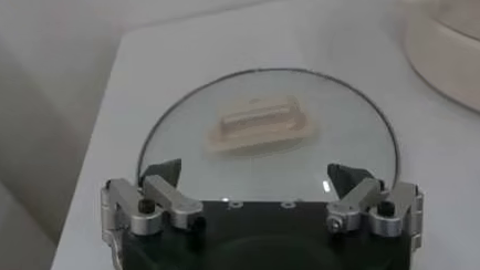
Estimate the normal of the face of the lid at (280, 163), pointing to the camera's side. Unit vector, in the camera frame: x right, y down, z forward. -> x=-0.15, y=-0.66, z=-0.73
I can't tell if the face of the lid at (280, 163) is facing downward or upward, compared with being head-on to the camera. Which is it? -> Up
